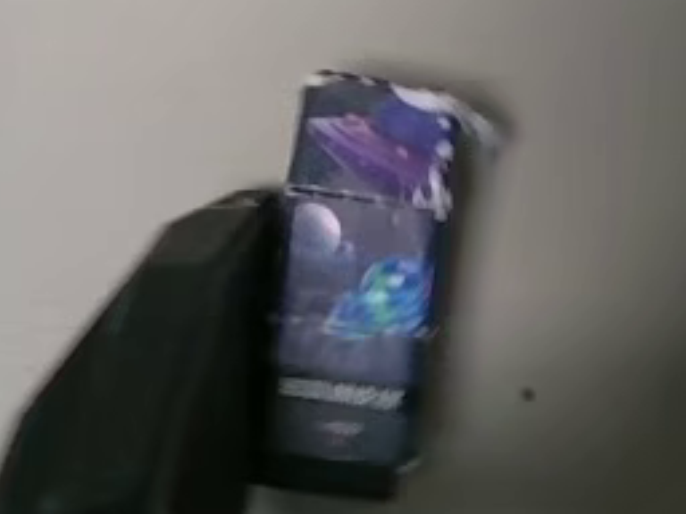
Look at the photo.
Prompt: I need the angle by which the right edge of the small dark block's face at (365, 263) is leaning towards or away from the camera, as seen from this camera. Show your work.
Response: Normal (right, down, forward): x=-0.06, y=-0.06, z=-1.00
Result: 2° towards

